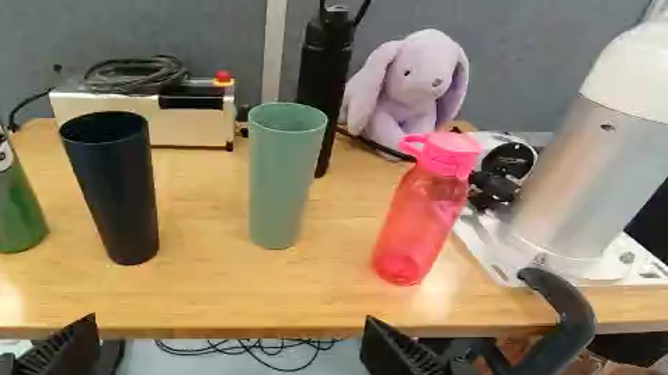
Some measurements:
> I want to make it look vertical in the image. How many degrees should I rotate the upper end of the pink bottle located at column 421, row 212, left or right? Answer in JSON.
{"turn": "left", "degrees": 24}
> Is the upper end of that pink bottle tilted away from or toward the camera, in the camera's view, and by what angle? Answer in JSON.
{"direction": "toward", "degrees": 26}
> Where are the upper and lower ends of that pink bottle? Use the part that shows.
column 456, row 133 and column 390, row 282
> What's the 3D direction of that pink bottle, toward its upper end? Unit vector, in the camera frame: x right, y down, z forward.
x=0.20, y=-0.89, z=-0.42
